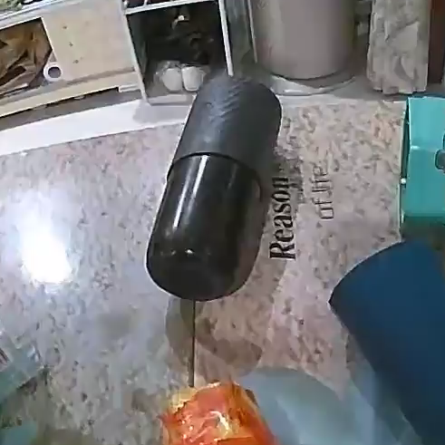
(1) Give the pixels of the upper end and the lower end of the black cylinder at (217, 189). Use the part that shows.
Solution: (246, 80) and (192, 300)
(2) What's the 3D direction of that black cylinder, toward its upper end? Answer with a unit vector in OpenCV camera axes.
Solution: [0.19, -0.85, 0.48]
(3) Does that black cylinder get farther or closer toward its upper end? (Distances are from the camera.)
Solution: farther
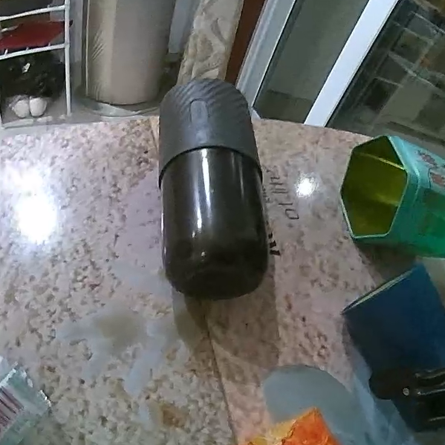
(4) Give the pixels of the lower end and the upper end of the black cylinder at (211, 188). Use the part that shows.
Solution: (220, 299) and (200, 78)
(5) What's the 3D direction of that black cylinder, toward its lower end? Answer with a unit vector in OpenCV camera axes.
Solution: [0.07, 0.86, -0.50]
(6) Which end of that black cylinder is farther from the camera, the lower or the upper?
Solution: upper
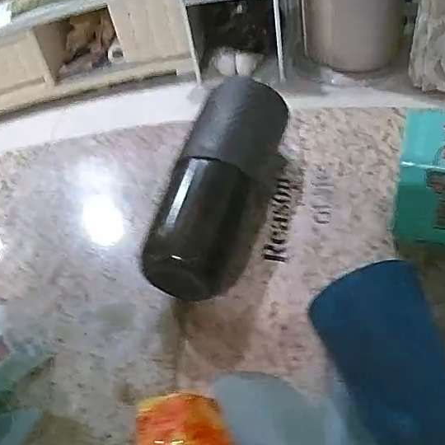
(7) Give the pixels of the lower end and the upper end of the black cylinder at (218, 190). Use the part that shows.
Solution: (186, 301) and (257, 81)
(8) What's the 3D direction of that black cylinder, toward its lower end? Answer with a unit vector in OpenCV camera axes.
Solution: [-0.25, 0.88, -0.41]
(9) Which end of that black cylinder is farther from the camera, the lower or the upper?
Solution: upper
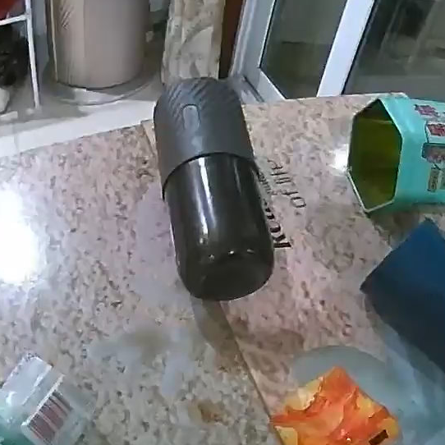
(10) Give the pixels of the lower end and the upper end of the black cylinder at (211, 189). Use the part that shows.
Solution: (226, 300) and (198, 78)
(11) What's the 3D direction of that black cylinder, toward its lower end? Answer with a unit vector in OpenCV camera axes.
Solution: [0.12, 0.85, -0.51]
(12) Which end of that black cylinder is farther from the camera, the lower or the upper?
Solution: upper
